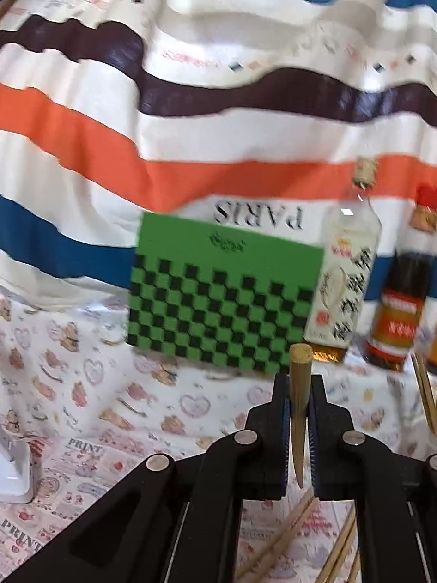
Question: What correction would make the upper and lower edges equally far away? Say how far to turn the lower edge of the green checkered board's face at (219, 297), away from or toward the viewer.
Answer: turn it toward the viewer by 14°

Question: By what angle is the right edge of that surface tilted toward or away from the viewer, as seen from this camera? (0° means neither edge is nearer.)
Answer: toward by 6°

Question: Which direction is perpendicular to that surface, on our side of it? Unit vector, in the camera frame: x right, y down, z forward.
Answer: [-0.11, 0.22, -0.97]

